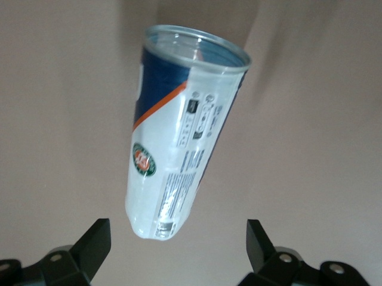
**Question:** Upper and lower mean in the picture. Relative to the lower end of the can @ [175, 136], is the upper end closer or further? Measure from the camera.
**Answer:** closer

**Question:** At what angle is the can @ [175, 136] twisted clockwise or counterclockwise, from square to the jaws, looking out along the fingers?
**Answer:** 18 deg clockwise

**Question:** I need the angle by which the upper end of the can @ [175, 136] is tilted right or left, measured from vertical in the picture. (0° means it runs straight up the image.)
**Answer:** 15 deg right

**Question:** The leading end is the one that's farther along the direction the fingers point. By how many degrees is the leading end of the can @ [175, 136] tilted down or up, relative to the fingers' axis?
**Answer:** 56 deg down

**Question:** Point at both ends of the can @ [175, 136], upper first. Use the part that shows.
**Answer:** [202, 31] and [148, 238]

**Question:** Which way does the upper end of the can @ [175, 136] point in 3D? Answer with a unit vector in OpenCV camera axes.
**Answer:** [0.25, -0.76, -0.60]

